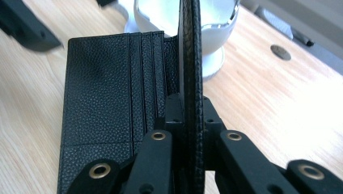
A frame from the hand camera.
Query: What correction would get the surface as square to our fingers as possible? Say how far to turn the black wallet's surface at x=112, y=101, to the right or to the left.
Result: 0 deg
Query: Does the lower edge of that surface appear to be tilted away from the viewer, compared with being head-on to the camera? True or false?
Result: false
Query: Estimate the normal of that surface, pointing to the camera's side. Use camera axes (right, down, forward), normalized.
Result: [0.01, -0.20, -0.98]
